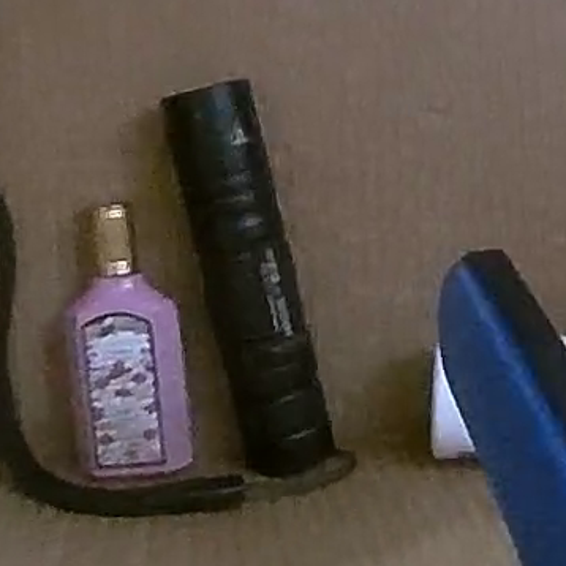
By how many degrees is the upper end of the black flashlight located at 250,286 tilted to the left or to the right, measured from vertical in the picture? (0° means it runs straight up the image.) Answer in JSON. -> {"direction": "left", "degrees": 13}
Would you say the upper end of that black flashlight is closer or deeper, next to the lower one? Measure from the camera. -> closer
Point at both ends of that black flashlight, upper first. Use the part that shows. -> 204,86 and 296,486
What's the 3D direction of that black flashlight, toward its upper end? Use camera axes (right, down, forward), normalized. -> (-0.22, -0.95, -0.22)
